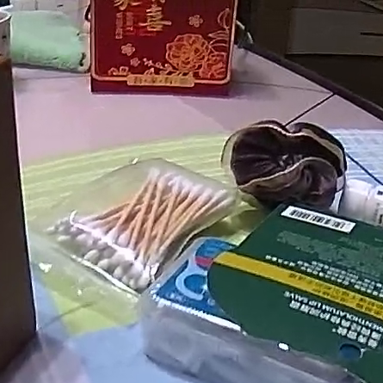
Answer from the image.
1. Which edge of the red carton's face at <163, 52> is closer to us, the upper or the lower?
the upper edge
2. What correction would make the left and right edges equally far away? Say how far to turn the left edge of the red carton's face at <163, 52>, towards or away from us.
turn it towards us by 2°
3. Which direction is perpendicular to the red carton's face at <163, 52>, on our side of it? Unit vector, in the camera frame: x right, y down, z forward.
(0.01, 0.48, -0.88)
